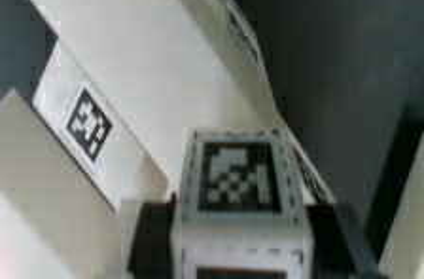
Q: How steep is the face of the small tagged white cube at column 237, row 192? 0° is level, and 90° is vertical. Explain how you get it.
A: Normal (right, down, forward): [-0.02, -0.87, -0.50]
Up: [0.01, 0.44, -0.90]
Result: 86 degrees
